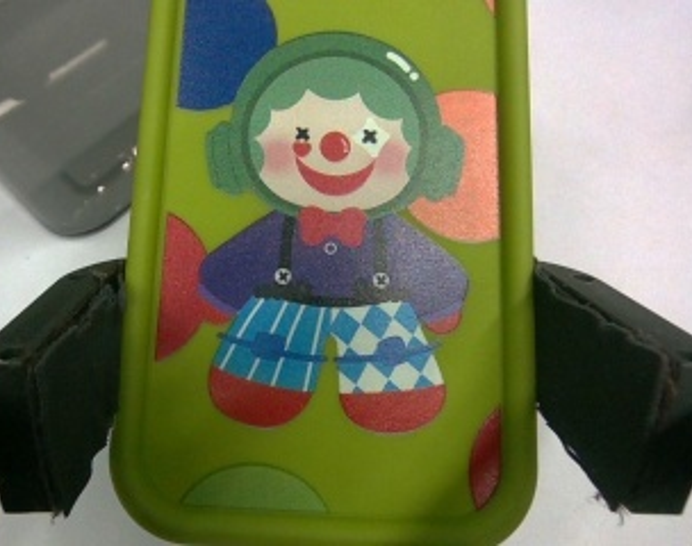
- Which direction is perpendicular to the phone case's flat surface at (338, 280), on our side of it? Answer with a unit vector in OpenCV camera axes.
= (0.12, -0.13, -0.98)
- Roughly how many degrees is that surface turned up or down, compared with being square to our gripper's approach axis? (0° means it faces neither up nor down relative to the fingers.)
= Up by 25°.
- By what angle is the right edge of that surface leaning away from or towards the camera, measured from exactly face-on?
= Away by 6°.
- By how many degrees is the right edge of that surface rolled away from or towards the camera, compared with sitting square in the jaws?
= Towards by 1°.
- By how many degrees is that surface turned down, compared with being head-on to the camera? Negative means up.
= -6
